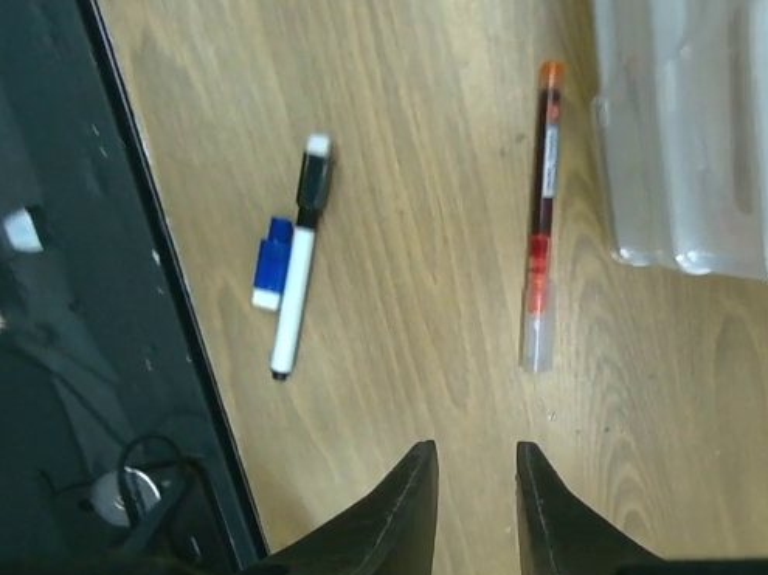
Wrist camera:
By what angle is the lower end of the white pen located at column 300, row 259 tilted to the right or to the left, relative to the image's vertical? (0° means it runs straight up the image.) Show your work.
Ends: lower column 280, row 380; upper column 322, row 134
Result: To the left by 10 degrees
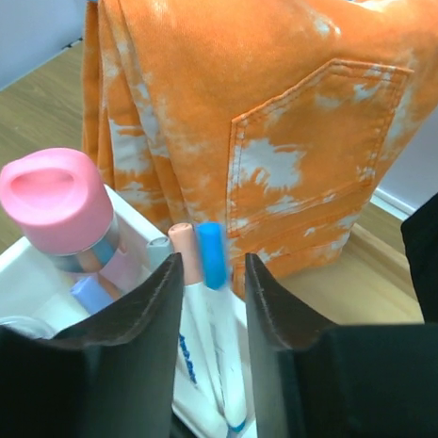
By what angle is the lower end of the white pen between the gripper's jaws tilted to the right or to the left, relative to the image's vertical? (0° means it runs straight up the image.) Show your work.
Ends: lower column 239, row 431; upper column 207, row 223
Result: To the right by 9 degrees
